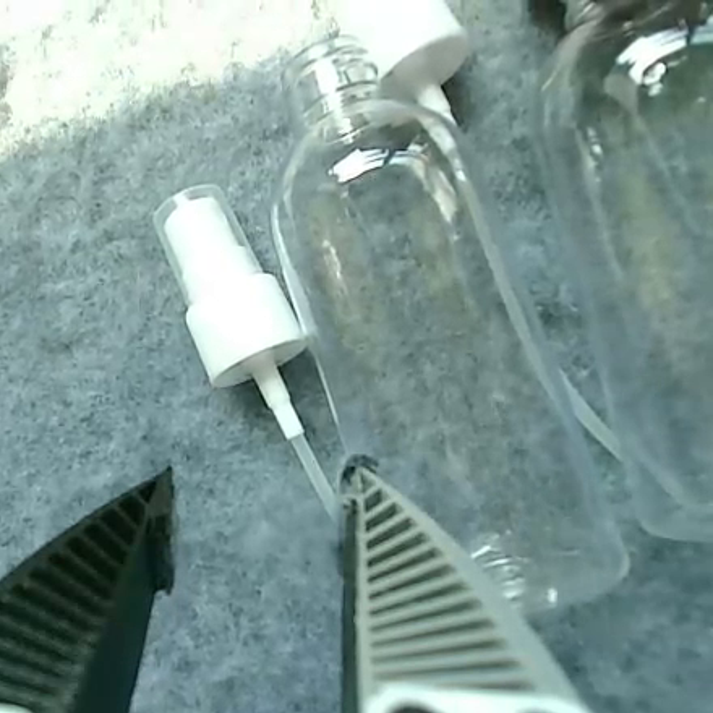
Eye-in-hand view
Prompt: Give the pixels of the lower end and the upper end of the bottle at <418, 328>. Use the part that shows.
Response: <558, 608> and <287, 61>

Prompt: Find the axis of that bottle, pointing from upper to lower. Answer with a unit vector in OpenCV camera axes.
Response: x=0.42, y=0.90, z=-0.09

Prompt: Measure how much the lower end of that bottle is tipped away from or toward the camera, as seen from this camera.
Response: Toward by 6 deg.

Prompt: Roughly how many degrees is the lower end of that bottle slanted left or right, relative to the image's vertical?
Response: Right by 26 deg.

